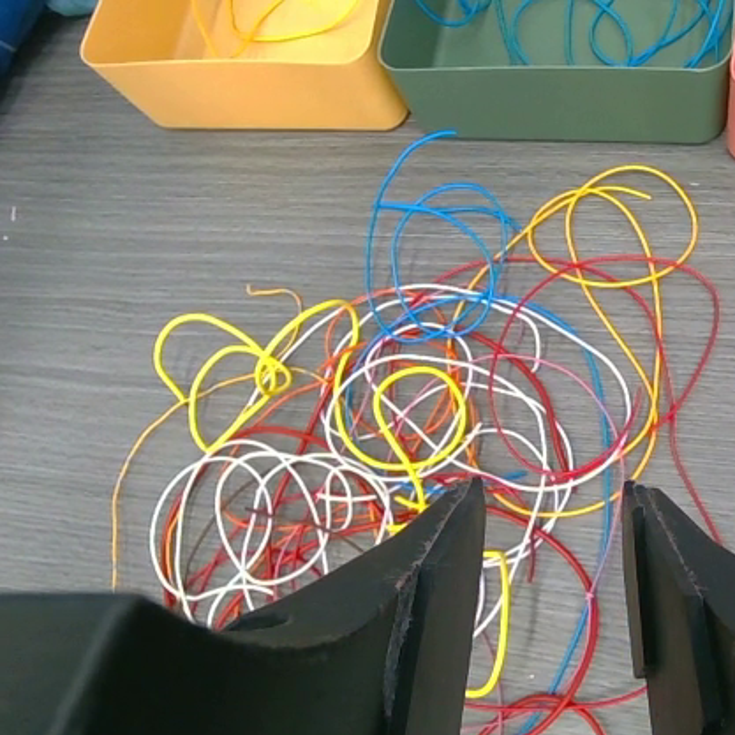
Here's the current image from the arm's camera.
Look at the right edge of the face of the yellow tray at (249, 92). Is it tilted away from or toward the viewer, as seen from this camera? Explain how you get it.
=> Normal (right, down, forward): [-0.19, 0.95, -0.24]
Result: Toward.
